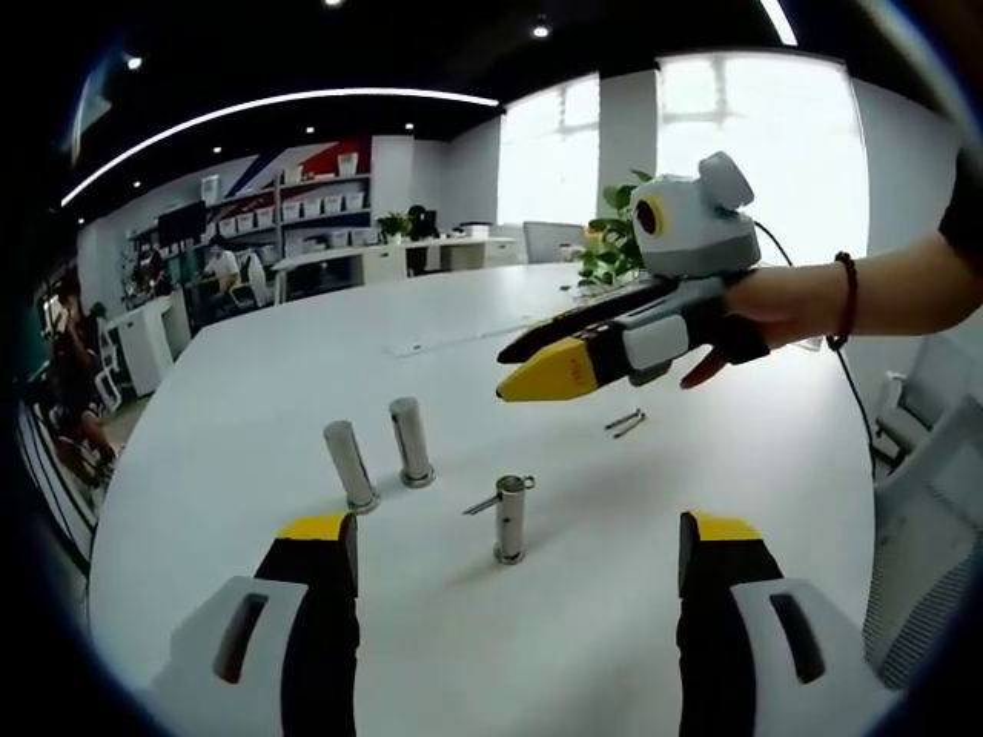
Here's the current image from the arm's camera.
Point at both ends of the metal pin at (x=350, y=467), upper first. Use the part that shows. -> (x=335, y=421) and (x=367, y=512)
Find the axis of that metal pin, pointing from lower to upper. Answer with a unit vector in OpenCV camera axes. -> (-0.01, -0.91, -0.41)
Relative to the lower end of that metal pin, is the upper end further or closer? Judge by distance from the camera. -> Closer
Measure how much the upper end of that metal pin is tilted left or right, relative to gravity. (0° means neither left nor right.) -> 0°
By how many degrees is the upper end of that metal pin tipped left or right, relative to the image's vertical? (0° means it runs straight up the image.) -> 19° left
